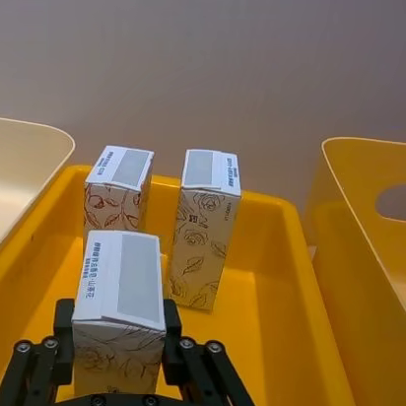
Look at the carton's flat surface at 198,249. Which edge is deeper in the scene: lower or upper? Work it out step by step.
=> Normal (right, down, forward): (-0.04, 0.50, -0.87)
Result: lower
